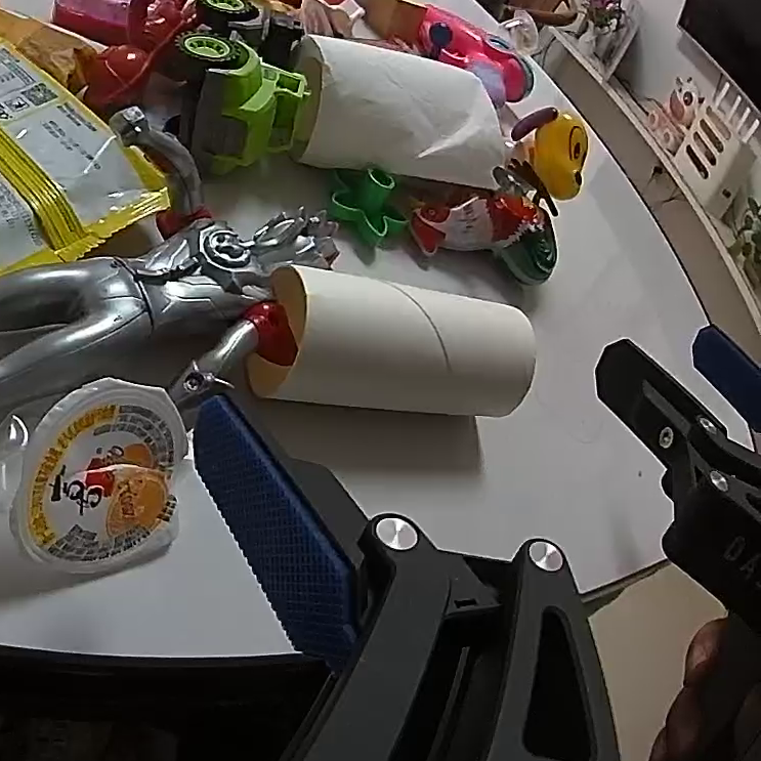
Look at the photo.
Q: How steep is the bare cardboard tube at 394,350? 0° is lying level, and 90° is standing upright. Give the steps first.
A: Ends: right 535,366; left 248,331
Axis, left to right (right, down, forward): (0.83, 0.10, 0.55)
Up: (0.55, -0.53, -0.64)
Result: 3 degrees.
